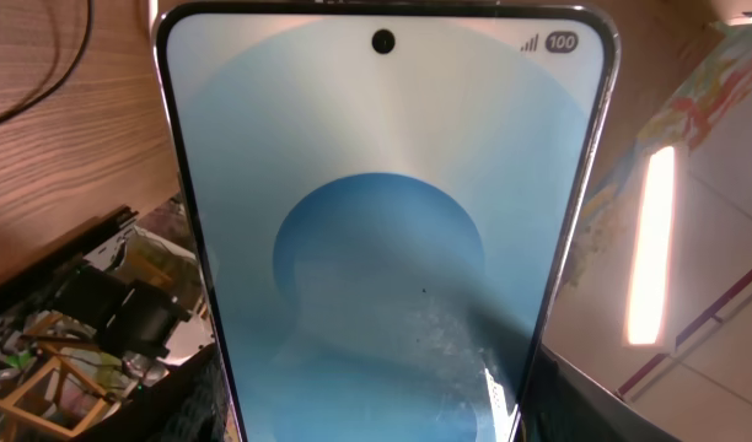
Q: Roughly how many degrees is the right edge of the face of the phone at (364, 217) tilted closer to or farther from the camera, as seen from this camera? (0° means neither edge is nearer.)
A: 4 deg closer to the camera.
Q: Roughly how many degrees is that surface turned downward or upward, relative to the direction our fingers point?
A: 2 deg upward.
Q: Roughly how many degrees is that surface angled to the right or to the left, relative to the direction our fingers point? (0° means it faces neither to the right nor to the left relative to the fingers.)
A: 2 deg to the left.
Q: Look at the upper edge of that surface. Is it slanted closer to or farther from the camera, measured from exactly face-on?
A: Closer to the camera.
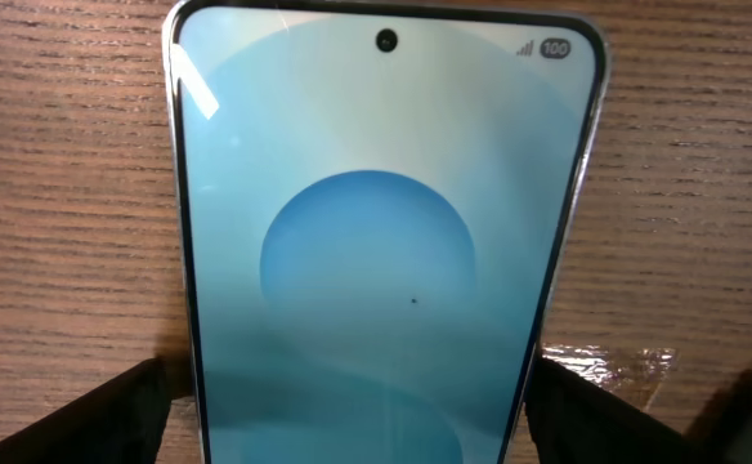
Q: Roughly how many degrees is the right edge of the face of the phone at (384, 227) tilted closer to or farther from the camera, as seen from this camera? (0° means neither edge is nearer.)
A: 6 deg farther from the camera.
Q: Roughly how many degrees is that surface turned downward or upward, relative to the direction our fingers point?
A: 7 deg upward.
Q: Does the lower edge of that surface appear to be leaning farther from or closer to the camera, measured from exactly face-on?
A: Farther from the camera.
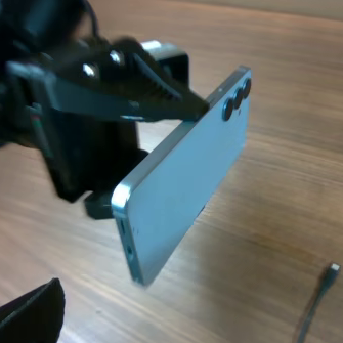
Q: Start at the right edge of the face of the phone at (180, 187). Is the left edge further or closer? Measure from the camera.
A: Closer.
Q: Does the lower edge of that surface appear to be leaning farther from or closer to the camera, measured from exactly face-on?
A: Farther from the camera.
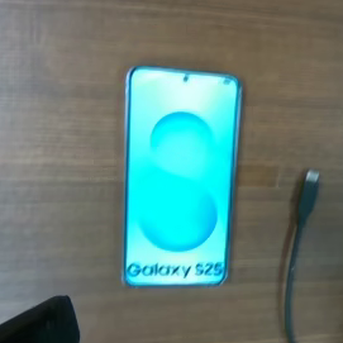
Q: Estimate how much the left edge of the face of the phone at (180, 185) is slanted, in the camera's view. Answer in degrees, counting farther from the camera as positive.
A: 0
